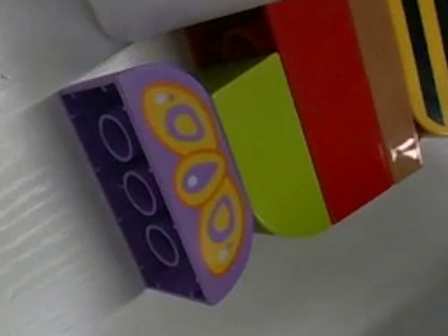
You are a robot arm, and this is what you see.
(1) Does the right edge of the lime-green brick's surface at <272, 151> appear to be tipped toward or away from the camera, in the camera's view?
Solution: Away from the camera.
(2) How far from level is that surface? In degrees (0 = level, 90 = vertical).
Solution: 1°.
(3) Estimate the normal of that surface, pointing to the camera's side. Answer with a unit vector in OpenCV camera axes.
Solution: (0.59, 0.04, -0.80)
